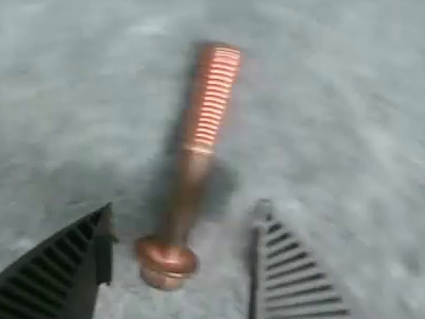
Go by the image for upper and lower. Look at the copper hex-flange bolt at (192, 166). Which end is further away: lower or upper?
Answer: the lower end
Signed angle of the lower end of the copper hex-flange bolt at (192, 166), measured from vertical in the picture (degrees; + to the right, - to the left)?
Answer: -14
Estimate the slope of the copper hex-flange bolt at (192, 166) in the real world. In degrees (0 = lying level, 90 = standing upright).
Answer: 2 deg
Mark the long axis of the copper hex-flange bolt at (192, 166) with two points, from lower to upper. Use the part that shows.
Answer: (161, 289) and (223, 44)
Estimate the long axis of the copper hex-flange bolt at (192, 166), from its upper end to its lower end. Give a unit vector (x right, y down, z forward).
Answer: [-0.24, 0.91, 0.35]
